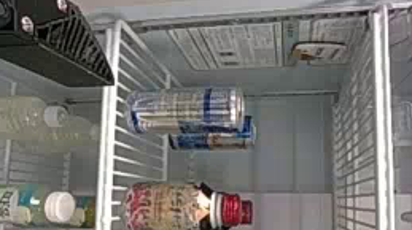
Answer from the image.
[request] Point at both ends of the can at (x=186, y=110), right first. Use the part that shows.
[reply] (x=243, y=104) and (x=126, y=116)
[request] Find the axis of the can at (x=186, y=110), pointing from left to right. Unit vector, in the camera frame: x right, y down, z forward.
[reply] x=0.97, y=-0.10, z=-0.22
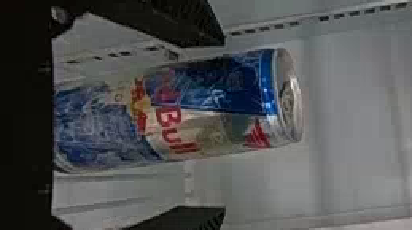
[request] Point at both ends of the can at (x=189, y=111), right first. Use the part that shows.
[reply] (x=300, y=91) and (x=46, y=137)
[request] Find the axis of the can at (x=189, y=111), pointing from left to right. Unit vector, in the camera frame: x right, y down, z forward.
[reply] x=0.88, y=-0.17, z=-0.44
